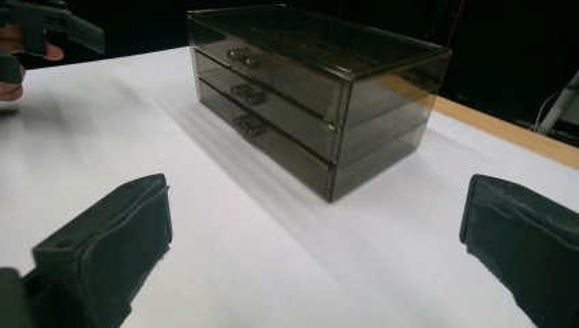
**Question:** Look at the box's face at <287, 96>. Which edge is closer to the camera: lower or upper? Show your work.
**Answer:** Normal (right, down, forward): [-0.76, 0.35, -0.54]
Result: upper

